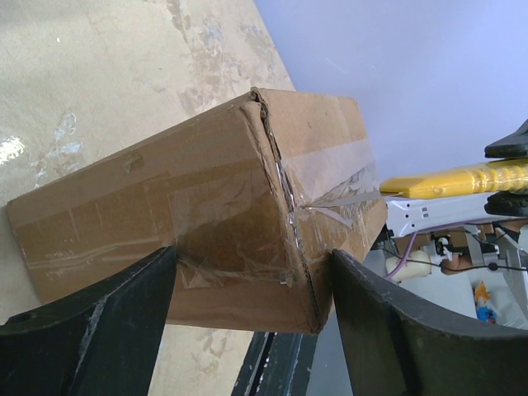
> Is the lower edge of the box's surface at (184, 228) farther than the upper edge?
yes
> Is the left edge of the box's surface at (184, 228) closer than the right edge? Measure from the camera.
no
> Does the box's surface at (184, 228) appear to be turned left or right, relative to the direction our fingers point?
left
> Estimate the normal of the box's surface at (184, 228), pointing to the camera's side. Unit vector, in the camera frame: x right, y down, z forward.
x=-0.51, y=0.23, z=-0.83
